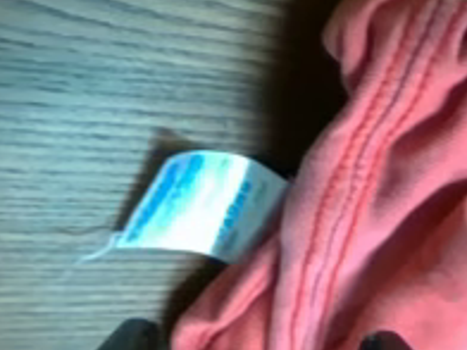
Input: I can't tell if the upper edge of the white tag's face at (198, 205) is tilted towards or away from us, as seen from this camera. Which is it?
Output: towards us
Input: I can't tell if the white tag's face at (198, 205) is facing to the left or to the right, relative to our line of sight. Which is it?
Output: to the right
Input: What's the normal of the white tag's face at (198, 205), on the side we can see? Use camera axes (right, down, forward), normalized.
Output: x=0.25, y=0.63, z=-0.74
